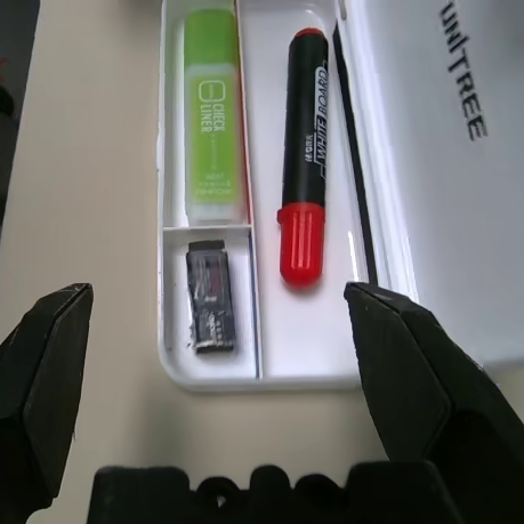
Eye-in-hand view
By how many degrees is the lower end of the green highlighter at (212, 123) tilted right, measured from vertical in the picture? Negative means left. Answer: 2
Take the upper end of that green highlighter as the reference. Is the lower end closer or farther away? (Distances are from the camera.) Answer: Closer
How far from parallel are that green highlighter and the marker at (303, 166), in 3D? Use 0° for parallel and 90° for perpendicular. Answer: 7°
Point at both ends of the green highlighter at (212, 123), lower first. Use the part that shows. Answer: (216, 223) and (207, 9)
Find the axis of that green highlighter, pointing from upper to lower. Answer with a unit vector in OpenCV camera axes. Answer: x=0.07, y=0.95, z=-0.31
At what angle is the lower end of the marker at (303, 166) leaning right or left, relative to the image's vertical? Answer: 2° left
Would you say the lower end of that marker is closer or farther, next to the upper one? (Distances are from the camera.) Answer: Closer
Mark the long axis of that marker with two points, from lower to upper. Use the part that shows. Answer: (298, 288) and (308, 28)
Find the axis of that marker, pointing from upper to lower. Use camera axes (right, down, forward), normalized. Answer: x=-0.06, y=0.95, z=-0.32
